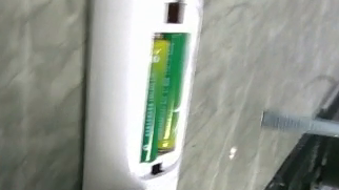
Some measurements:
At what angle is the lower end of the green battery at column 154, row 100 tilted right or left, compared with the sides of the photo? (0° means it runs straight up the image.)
left by 7°
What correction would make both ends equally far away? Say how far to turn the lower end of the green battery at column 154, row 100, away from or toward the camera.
turn it toward the camera by 11°
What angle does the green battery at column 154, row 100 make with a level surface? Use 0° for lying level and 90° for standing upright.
1°
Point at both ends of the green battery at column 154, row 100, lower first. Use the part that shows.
column 147, row 162 and column 162, row 36
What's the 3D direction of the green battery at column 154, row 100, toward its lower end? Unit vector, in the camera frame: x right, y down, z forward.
x=-0.12, y=0.98, z=0.17
